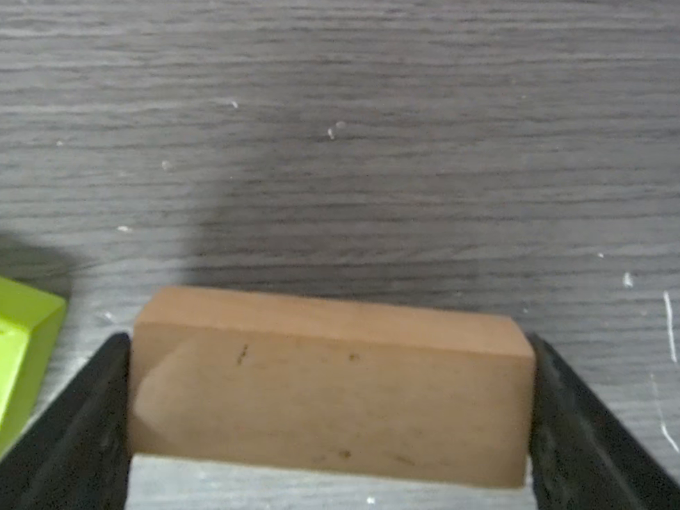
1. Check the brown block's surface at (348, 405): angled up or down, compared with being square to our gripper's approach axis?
up
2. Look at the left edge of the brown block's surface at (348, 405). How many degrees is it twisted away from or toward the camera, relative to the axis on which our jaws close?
0°
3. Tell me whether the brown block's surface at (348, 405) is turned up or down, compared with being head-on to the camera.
down
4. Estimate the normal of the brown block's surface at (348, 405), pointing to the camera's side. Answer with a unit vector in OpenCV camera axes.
x=-0.01, y=0.31, z=-0.95
